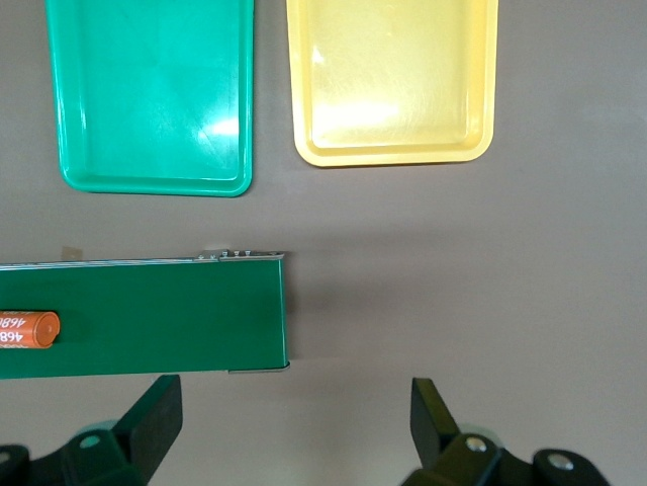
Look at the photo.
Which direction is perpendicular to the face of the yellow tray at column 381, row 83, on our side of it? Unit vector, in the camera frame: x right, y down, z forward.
x=0.03, y=0.18, z=-0.98
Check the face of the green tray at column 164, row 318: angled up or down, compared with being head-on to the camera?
down
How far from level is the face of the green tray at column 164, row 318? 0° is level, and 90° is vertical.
2 degrees
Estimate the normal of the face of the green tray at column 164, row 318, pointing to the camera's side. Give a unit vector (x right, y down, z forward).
x=0.04, y=0.15, z=-0.99
